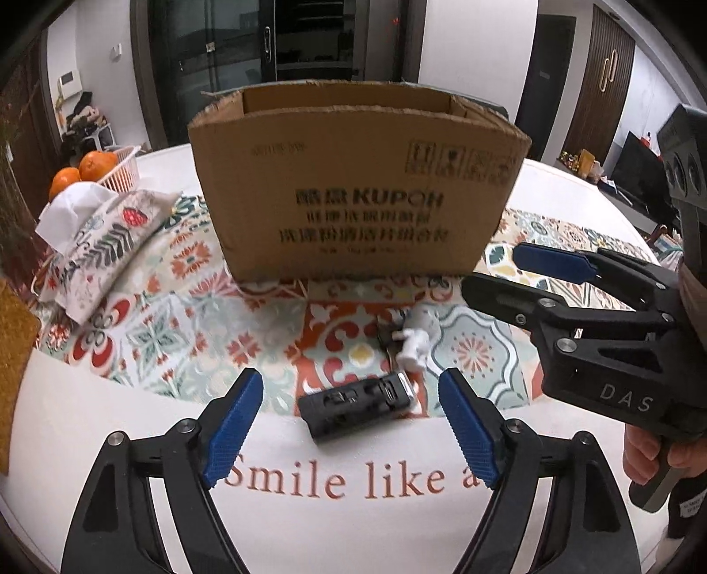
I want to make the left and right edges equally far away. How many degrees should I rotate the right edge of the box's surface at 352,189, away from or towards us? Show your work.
Normal (right, down, forward): x=0.07, y=0.77, z=-0.64
Result: turn it 5 degrees towards us
